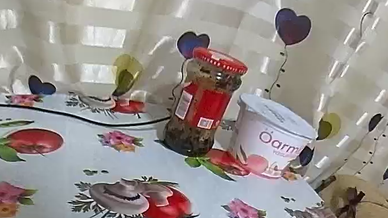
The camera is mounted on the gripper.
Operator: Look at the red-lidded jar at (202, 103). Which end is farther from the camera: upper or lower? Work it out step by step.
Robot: Ends: lower (181, 153); upper (223, 53)
Axis, upper to lower (right, down, forward): (-0.34, 0.89, 0.30)
Result: Lower.
